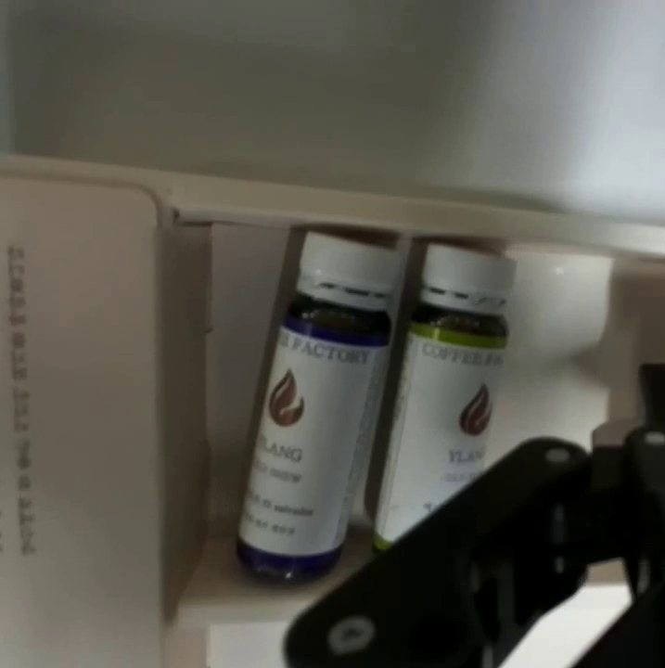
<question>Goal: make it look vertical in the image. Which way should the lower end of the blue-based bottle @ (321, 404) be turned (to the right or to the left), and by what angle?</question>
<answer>turn it to the right by 12 degrees</answer>
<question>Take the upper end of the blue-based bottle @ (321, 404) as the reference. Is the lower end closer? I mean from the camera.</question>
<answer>no</answer>
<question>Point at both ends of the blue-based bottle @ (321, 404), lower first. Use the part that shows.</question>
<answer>(284, 580) and (355, 241)</answer>
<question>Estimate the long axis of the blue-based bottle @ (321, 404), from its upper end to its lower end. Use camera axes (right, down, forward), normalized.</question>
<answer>(-0.19, 0.97, 0.17)</answer>
